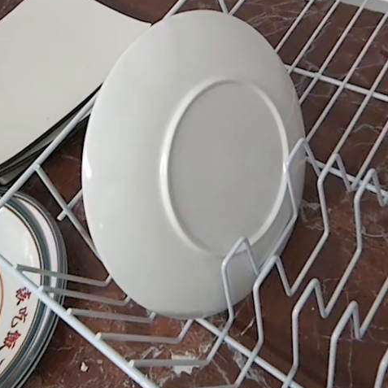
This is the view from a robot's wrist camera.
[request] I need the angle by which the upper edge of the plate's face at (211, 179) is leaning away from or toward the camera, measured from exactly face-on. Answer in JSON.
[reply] {"direction": "toward", "degrees": 7}
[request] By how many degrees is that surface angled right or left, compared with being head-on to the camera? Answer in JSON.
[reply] {"direction": "right", "degrees": 41}
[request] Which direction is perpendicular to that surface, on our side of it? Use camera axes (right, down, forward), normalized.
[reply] x=0.63, y=0.11, z=-0.77
